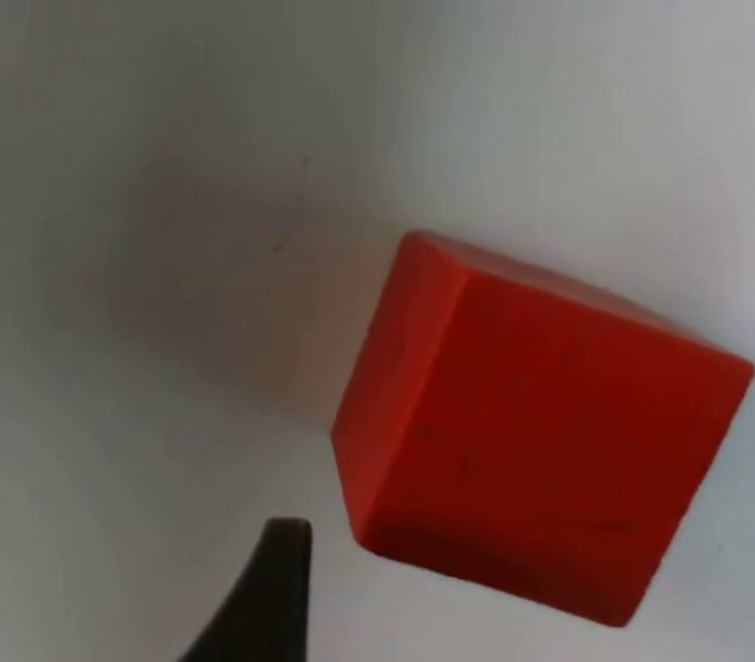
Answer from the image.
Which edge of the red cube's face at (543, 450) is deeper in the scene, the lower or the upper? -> lower
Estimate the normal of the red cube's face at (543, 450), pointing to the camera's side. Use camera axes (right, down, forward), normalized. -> (0.07, 0.21, -0.97)
